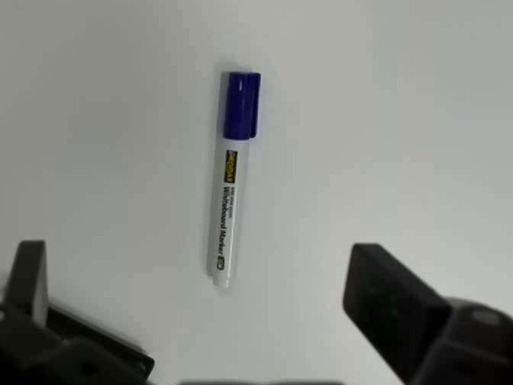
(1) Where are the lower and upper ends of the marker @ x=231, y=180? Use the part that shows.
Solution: x=220, y=286 and x=243, y=72
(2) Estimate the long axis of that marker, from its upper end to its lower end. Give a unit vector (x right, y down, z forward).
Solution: x=-0.11, y=0.95, z=0.28
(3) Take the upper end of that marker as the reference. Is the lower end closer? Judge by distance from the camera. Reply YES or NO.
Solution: NO
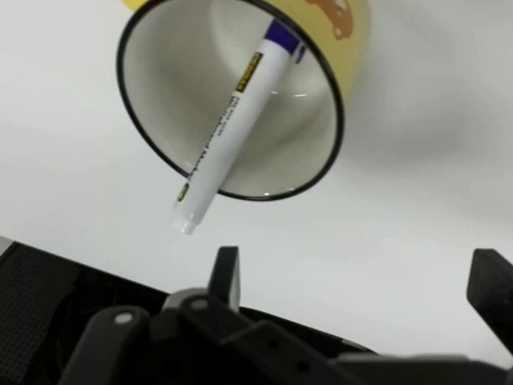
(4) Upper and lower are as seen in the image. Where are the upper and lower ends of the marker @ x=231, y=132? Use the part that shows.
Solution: x=287, y=27 and x=179, y=230
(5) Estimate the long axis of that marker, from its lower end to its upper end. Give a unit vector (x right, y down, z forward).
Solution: x=0.45, y=-0.88, z=0.13
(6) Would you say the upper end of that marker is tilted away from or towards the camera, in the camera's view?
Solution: away from the camera
